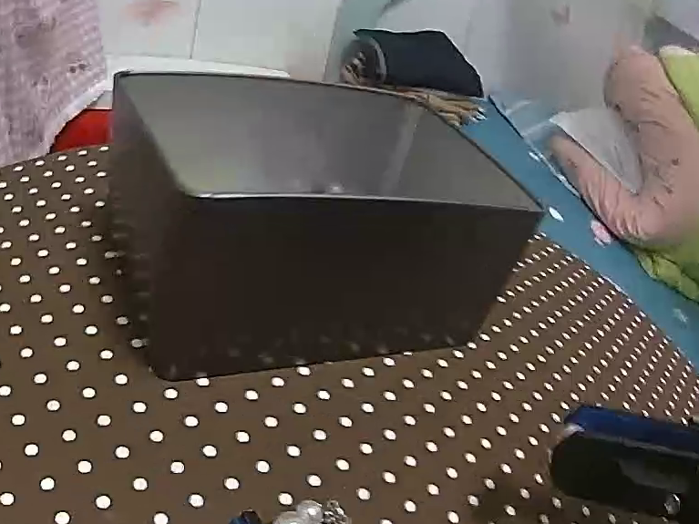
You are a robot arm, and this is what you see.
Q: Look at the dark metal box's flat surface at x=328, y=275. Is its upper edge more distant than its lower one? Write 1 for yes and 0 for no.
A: 0
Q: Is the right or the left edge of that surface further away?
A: Right
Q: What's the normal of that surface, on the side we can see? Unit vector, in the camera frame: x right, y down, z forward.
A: [0.45, 0.63, -0.63]
